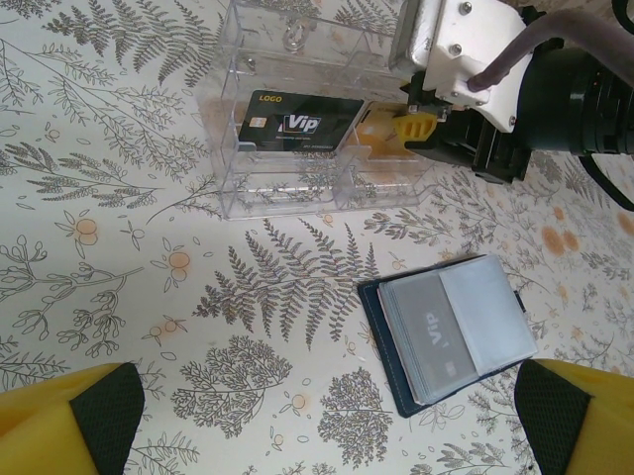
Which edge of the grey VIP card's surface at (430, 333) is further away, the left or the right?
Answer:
The right edge
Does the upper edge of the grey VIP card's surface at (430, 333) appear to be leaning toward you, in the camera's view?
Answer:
No
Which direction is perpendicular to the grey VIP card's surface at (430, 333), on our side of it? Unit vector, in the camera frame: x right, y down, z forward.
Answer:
[0.44, -0.38, -0.82]
